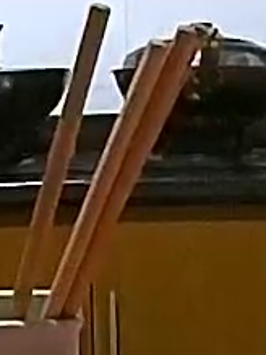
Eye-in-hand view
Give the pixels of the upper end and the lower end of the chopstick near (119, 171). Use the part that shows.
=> (188, 25) and (52, 319)
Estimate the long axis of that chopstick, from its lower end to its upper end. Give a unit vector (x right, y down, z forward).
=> x=0.40, y=-0.87, z=-0.30
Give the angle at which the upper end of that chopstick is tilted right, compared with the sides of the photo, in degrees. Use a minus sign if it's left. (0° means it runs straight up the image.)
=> 25
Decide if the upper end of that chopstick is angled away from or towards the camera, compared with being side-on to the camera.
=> Towards the camera.
